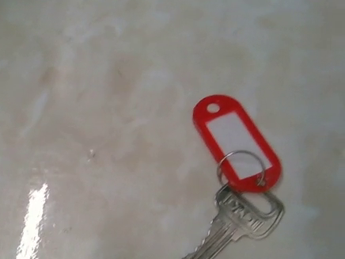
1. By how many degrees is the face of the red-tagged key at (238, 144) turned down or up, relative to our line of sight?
up by 25 deg
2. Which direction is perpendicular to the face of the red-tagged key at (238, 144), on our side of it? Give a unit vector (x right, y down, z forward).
[0.06, -0.46, -0.89]
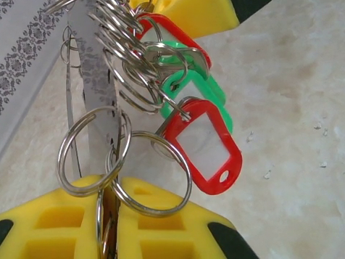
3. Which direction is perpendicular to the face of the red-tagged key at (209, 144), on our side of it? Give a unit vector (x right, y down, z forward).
[0.50, 0.31, -0.81]
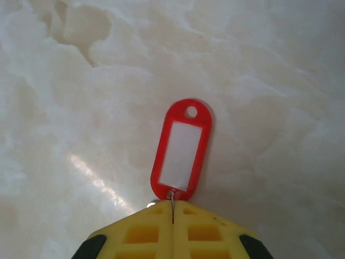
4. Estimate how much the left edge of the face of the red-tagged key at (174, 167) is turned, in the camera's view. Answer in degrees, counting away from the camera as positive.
7
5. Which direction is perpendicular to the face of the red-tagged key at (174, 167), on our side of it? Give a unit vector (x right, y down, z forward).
[-0.14, -0.12, -0.98]
